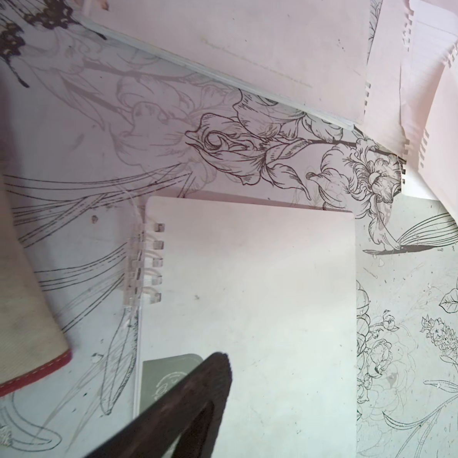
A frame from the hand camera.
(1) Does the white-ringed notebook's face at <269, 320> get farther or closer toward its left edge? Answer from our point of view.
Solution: closer
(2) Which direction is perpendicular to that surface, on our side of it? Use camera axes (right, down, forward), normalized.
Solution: [0.12, -0.07, -0.99]
